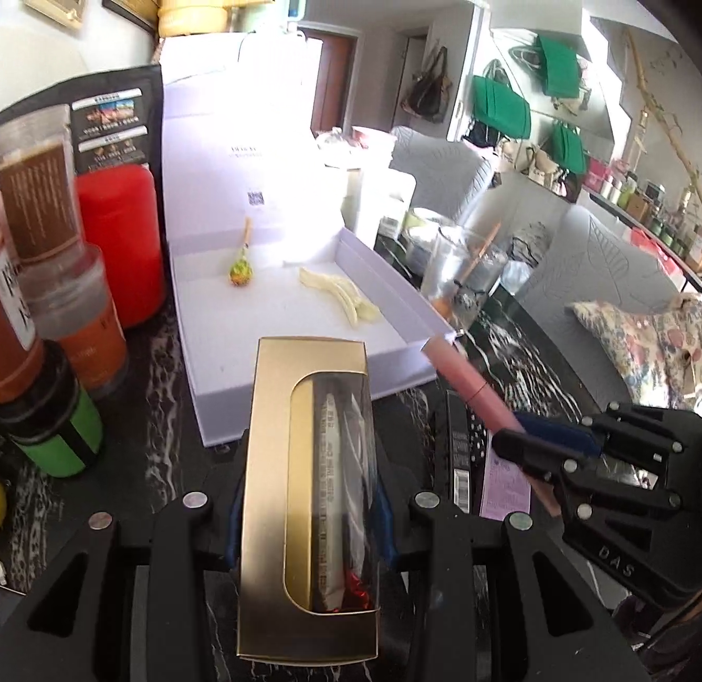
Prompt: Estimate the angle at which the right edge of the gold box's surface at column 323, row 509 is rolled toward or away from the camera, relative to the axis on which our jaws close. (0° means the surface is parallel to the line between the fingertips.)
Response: Away by 7°

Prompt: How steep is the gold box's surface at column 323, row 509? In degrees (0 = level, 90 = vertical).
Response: 14°

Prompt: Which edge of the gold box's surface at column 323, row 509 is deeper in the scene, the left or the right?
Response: Right

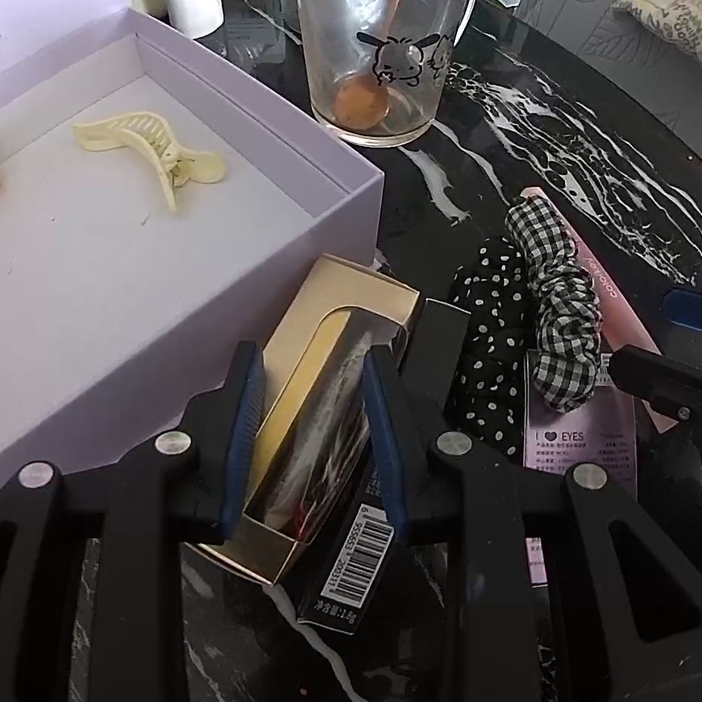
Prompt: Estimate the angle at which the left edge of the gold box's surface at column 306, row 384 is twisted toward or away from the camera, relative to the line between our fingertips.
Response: Away by 2°

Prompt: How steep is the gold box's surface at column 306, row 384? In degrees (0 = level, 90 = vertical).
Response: 1°

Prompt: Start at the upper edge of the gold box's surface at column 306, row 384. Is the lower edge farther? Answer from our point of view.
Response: No

